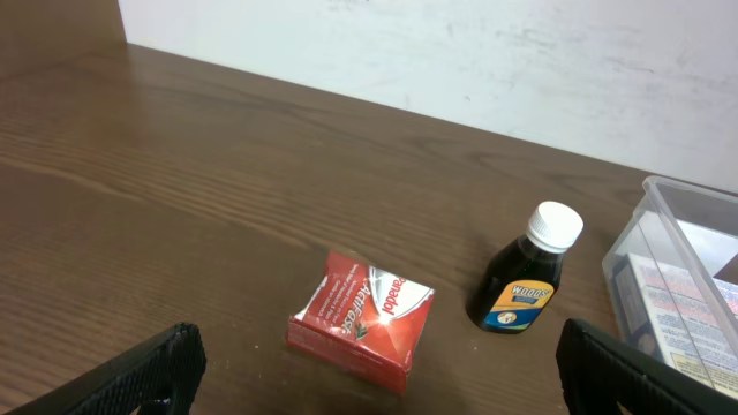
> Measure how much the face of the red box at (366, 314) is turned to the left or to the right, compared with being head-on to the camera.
9° to the right.
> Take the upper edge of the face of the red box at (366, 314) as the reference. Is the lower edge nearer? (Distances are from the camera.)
Yes.
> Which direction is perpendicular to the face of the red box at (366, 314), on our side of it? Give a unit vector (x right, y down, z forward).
x=0.15, y=-0.68, z=-0.72
